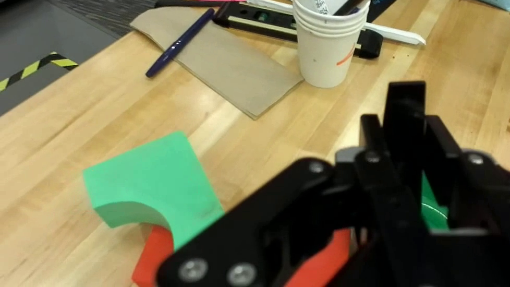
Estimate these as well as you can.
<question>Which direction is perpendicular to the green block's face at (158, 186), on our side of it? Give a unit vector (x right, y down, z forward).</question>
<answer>(-0.09, -0.57, -0.82)</answer>
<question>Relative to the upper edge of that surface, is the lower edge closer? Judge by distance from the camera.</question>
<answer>Yes</answer>
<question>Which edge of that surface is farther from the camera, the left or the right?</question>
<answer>Left</answer>
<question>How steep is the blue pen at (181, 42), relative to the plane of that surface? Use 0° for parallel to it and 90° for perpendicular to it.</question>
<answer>0°</answer>
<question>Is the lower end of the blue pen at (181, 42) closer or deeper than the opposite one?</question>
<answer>Closer</answer>
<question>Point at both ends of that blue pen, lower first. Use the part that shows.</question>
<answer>(147, 77) and (214, 10)</answer>
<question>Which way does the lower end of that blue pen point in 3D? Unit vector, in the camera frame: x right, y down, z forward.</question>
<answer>(-0.45, 0.75, -0.48)</answer>
